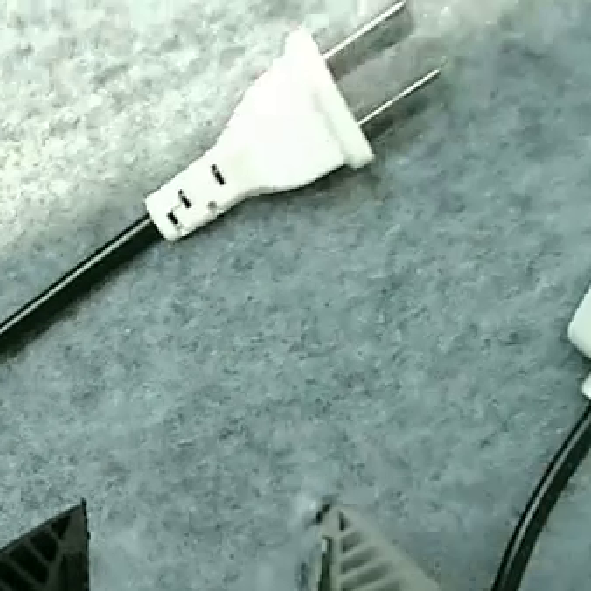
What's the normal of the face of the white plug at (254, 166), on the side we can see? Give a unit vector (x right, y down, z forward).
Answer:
[-0.03, 0.14, -0.99]
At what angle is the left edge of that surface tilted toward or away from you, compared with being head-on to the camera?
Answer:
Away from me by 5°
